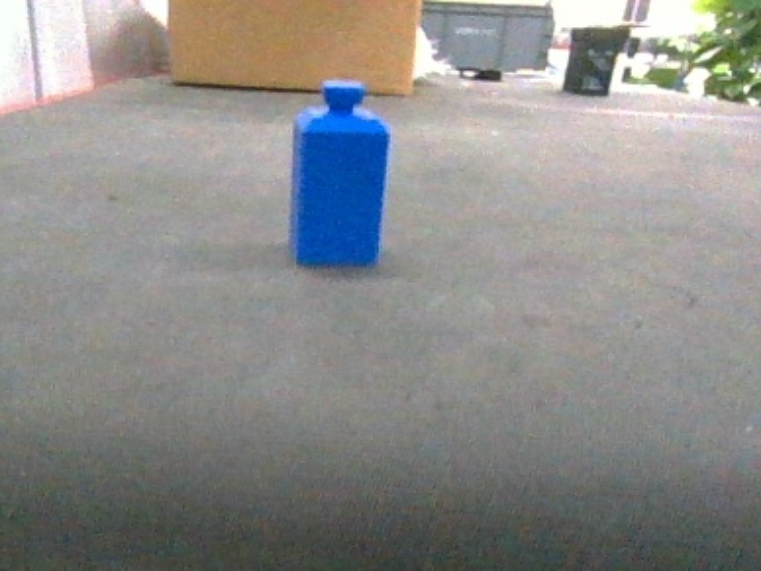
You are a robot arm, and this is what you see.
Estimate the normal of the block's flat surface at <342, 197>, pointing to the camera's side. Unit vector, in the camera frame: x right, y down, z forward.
(0.22, 0.29, -0.93)
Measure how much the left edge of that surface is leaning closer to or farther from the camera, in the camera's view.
Closer to the camera by 11 degrees
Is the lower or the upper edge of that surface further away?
The lower edge
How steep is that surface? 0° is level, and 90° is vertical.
90 degrees
